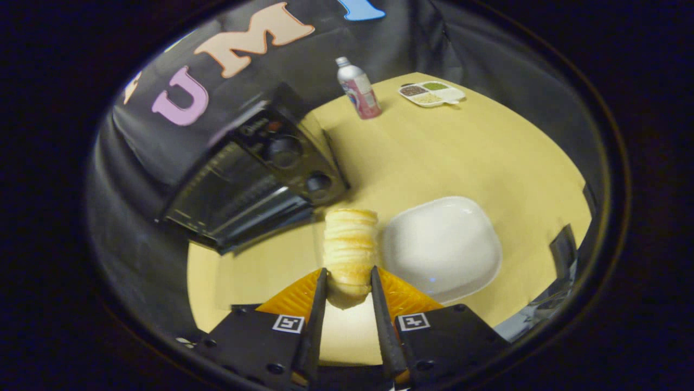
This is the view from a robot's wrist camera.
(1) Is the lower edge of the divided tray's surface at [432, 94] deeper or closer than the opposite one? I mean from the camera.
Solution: closer
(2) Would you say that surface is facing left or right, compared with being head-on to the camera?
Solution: left
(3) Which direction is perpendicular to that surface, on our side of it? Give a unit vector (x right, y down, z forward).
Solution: x=-0.42, y=-0.46, z=-0.78
